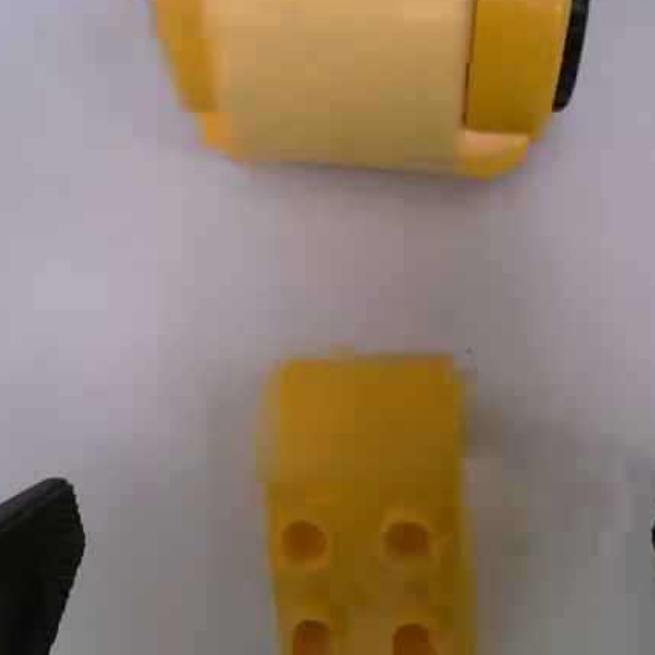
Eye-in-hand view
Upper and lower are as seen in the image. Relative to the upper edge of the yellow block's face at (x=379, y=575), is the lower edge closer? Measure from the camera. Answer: No
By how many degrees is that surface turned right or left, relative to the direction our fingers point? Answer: Left by 4°
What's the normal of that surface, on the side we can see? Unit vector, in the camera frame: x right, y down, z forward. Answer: (-0.14, 0.18, -0.97)
